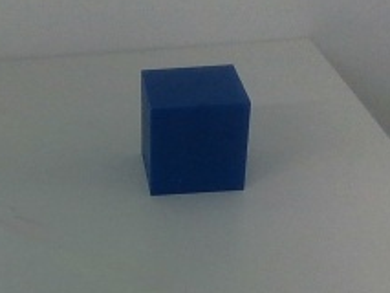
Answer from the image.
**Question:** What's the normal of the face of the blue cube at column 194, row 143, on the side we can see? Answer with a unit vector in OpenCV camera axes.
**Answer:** x=0.18, y=0.45, z=-0.87

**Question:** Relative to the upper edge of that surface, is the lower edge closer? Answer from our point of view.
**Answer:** no

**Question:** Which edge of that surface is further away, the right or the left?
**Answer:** the right edge

